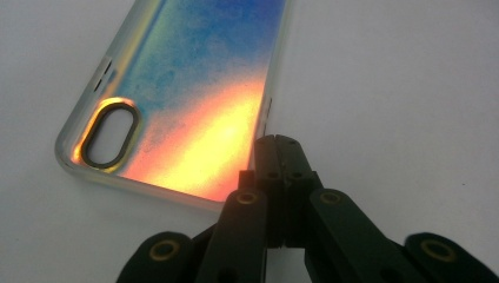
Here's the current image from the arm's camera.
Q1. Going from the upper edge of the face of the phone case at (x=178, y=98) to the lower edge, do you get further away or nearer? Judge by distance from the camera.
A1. Nearer.

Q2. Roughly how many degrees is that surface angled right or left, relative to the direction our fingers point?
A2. Right by 11 degrees.

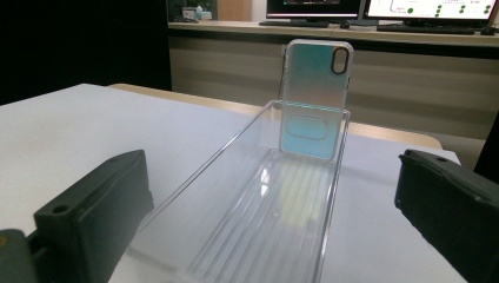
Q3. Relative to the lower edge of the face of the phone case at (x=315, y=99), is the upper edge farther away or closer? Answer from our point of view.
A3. Closer.

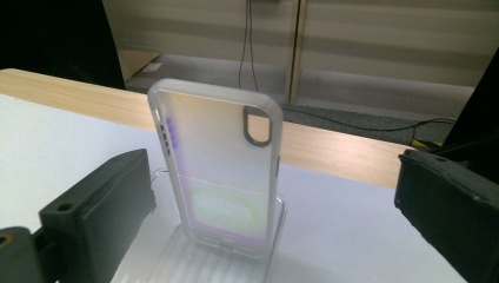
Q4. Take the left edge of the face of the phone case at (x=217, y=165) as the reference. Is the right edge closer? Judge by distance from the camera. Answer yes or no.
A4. Yes.

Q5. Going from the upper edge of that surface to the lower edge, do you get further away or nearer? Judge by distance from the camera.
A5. Further away.

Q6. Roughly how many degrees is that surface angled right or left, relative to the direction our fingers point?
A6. Left by 15 degrees.

